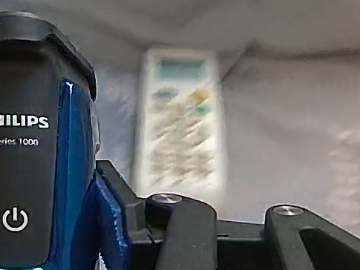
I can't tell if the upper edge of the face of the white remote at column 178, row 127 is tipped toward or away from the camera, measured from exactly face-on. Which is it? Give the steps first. Normal (right, down, forward): (0.14, -0.68, -0.72)
Result: away
